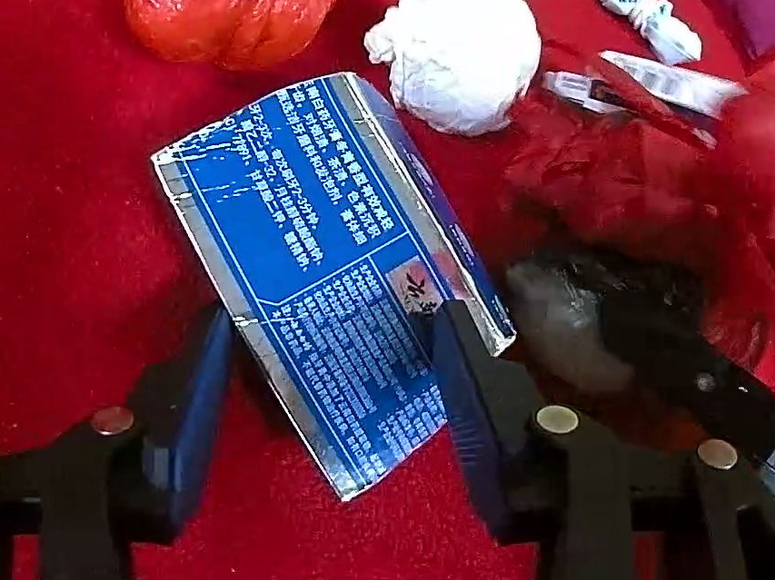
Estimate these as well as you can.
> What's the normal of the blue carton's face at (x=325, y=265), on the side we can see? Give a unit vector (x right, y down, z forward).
(0.35, -0.08, -0.93)
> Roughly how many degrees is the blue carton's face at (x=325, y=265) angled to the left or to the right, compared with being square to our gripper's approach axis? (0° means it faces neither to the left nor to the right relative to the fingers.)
16 degrees right.
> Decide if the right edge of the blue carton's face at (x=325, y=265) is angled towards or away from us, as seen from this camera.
Away.
